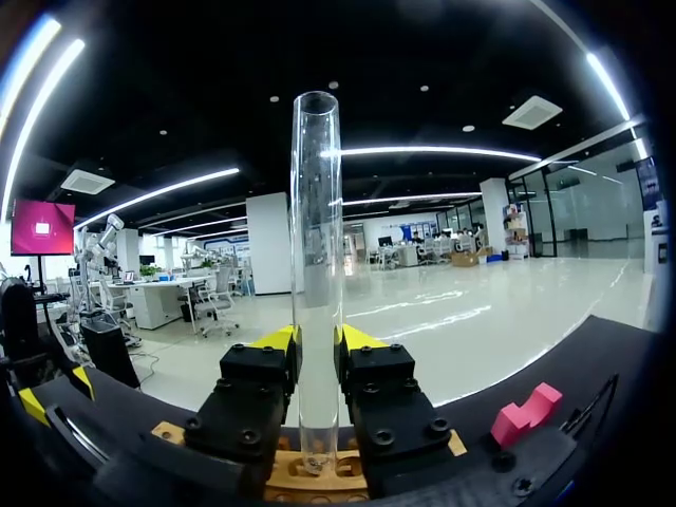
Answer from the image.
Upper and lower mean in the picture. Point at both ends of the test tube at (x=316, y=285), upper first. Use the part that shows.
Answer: (x=318, y=92) and (x=319, y=473)
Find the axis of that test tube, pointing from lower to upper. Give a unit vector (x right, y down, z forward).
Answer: (0.00, -1.00, 0.02)
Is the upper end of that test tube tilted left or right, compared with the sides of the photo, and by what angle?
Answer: 0°
